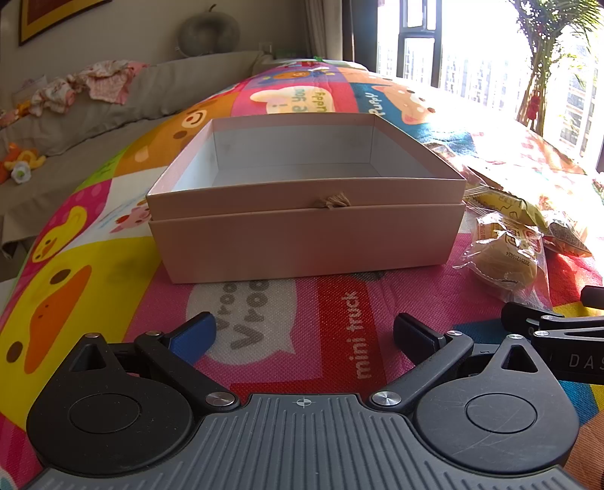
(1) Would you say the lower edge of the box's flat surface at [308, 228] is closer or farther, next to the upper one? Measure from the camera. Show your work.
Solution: Normal (right, down, forward): x=0.09, y=0.57, z=-0.82
Result: Farther.
